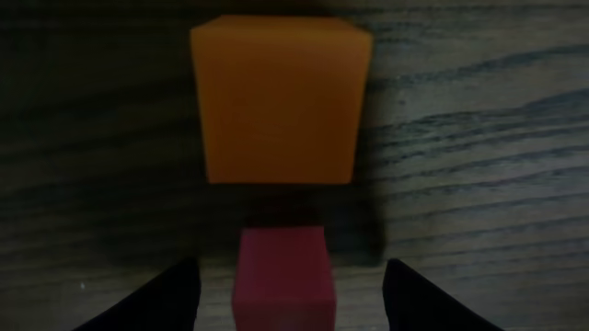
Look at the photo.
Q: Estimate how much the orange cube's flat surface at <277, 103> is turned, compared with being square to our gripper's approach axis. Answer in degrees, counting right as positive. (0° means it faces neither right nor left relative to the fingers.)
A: 6
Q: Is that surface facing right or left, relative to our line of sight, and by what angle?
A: 0 degrees.
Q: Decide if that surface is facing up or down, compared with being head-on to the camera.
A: Down.
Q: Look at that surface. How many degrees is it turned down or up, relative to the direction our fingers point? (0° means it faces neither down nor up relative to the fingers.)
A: 4 degrees down.
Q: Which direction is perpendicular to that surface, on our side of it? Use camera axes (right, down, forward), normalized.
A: [0.06, 0.50, -0.86]
